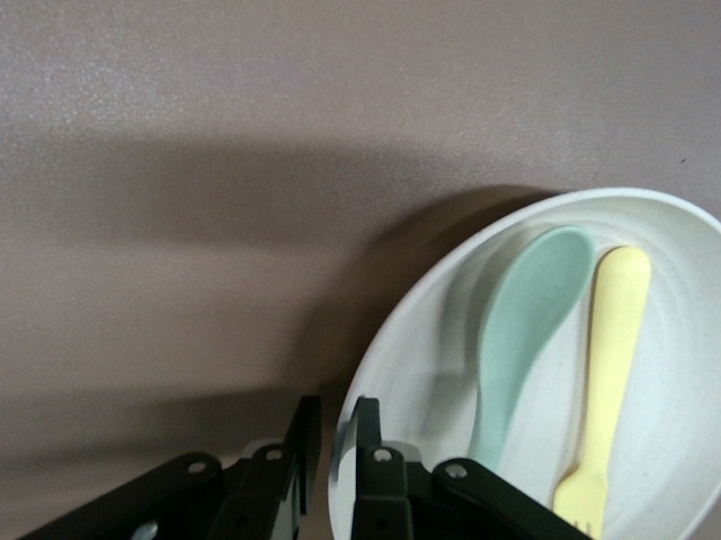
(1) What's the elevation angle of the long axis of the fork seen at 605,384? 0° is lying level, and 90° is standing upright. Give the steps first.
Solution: Ends: lower 581,533; upper 628,246
Axis, upper to lower (right, down, forward): x=0.02, y=0.96, z=0.28
Up: x=0.31, y=0.24, z=-0.92
Result: 1°
